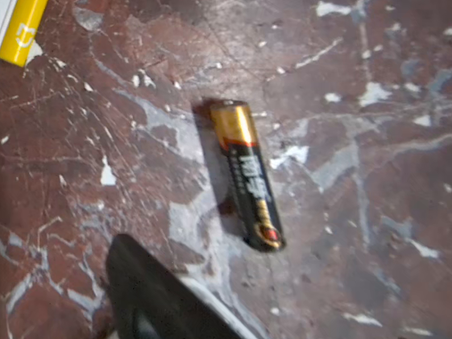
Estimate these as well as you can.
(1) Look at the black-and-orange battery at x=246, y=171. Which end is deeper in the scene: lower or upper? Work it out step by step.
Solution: Ends: upper x=227, y=100; lower x=268, y=252
Axis, lower to upper (right, down, forward): [-0.15, -0.95, -0.26]
Result: The lower end.
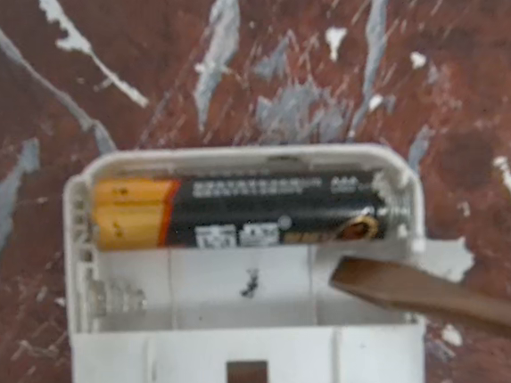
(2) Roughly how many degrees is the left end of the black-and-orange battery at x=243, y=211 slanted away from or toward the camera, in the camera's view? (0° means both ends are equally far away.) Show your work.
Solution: Ends: left x=92, y=218; right x=392, y=205
Axis, right to left (right, down, forward): [-1.00, 0.04, -0.06]
Result: 3 deg toward the camera.
